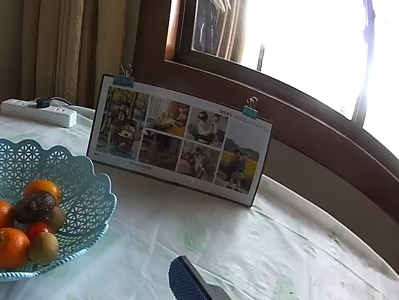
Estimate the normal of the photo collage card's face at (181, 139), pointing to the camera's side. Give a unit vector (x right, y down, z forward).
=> (0.17, 0.06, -0.98)
